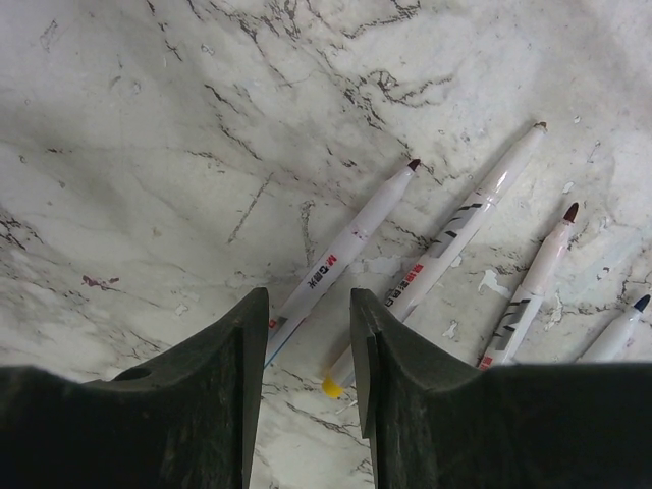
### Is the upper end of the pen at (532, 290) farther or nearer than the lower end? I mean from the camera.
Nearer

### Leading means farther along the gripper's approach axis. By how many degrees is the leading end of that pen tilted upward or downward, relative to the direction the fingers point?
Up by 60°

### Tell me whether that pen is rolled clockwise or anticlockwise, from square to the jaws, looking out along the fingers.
Clockwise

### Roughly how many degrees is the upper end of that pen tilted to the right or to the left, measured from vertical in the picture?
Right by 28°

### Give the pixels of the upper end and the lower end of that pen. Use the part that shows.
(578, 203) and (487, 373)

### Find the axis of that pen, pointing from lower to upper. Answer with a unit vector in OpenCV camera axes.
(0.29, -0.90, -0.33)

